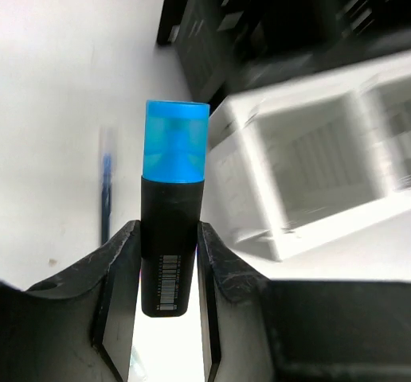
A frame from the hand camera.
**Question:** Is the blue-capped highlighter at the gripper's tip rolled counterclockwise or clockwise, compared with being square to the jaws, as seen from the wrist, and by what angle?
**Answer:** Clockwise by 7 degrees

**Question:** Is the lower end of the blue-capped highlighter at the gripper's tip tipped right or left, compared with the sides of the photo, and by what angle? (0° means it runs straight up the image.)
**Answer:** Left by 6 degrees

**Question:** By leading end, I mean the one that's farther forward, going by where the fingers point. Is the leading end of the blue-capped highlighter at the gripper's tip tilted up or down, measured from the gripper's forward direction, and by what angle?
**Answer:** Up by 58 degrees

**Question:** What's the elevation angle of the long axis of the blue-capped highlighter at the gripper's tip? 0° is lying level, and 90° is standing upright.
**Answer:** 24 degrees

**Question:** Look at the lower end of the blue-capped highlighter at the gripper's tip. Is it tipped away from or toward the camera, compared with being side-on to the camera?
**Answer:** Away

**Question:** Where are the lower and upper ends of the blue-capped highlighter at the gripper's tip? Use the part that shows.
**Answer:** (160, 317) and (181, 101)

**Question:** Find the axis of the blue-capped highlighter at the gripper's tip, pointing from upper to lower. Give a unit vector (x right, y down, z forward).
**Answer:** (-0.13, 0.94, 0.30)

